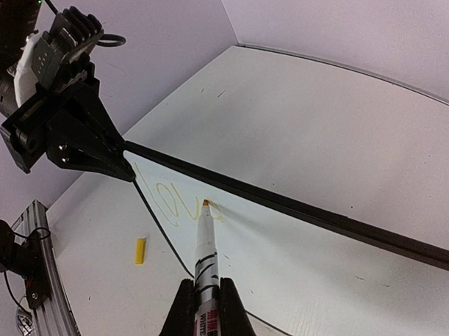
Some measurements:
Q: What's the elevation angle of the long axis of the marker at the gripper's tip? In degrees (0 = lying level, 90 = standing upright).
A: 24°.
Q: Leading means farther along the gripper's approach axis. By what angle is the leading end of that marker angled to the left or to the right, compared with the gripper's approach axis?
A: To the left by 1°.
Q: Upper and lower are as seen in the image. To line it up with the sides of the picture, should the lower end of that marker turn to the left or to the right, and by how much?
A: Turn it to the left by 1°.
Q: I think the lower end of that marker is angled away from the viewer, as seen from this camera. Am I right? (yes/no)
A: No.
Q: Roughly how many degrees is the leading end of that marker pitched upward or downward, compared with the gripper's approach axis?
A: Downward by 4°.
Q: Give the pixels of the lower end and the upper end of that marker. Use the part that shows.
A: (207, 335) and (206, 199)
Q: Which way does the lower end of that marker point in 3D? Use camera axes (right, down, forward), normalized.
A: x=0.07, y=0.40, z=-0.91
